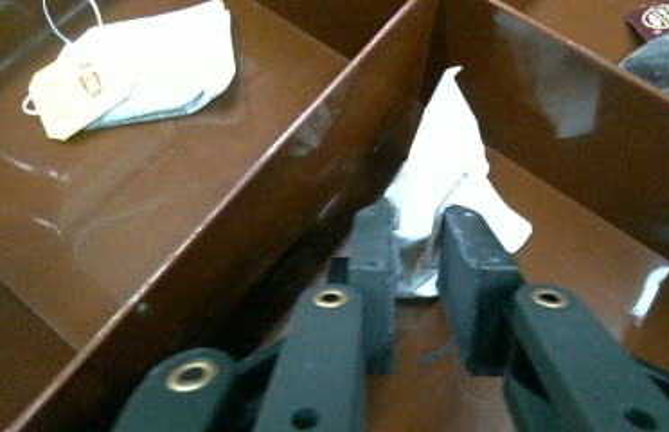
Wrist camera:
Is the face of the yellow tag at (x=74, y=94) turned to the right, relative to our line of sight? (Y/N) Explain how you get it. Normal (right, down, forward): x=-0.21, y=-0.20, z=-0.96
Result: N
